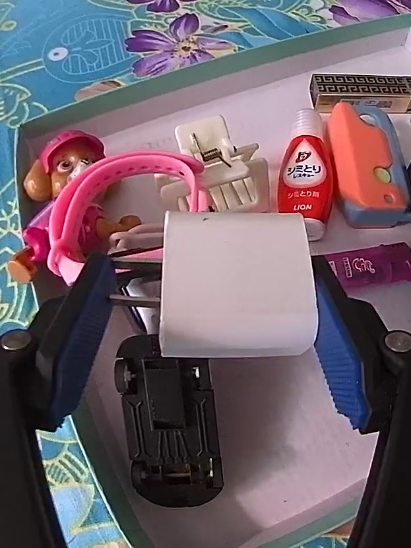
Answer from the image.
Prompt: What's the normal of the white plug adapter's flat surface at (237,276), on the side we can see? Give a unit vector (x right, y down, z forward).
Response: (0.05, -0.35, -0.94)

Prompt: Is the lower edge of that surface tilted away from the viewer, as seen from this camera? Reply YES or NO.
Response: NO

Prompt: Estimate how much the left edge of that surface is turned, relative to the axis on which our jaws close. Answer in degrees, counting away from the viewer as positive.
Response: -2

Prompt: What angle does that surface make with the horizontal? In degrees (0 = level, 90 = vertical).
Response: 4°.

